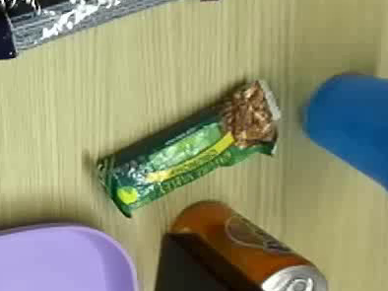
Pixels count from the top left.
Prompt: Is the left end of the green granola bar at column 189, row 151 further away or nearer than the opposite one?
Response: nearer

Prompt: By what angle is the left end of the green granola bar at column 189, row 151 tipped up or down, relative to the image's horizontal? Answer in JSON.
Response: {"direction": "down", "degrees": 26}

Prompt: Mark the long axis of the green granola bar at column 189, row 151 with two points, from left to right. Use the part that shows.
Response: column 105, row 192 and column 281, row 106

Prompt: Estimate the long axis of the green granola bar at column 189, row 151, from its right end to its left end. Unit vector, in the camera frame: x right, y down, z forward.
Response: (-0.81, 0.44, -0.38)

